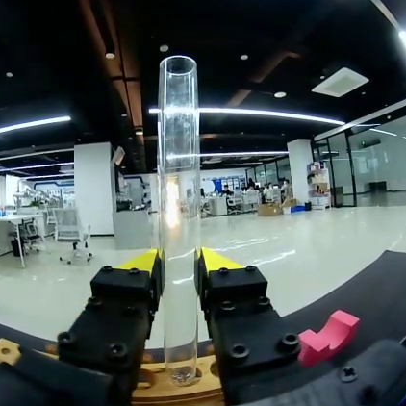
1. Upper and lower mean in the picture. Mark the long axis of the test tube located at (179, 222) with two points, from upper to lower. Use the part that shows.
(180, 56) and (181, 385)
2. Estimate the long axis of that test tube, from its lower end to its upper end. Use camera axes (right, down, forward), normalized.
x=0.00, y=-1.00, z=-0.04
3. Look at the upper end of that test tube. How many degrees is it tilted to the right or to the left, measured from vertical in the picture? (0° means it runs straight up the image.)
0°
